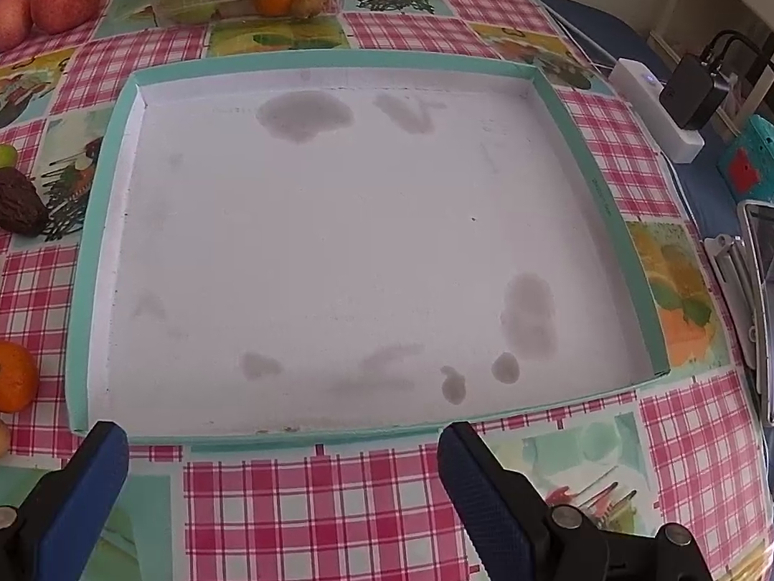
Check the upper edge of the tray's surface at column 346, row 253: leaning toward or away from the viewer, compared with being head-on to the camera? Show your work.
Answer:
Normal (right, down, forward): [0.18, -0.43, -0.89]
Result: away
